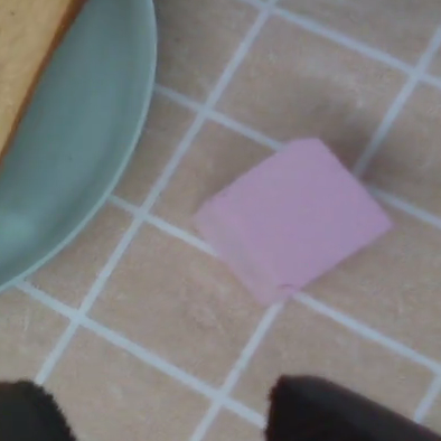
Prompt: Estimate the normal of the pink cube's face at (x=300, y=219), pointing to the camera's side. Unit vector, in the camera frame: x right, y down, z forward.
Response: (0.14, -0.18, -0.97)

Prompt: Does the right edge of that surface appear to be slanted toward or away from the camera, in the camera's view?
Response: Away.

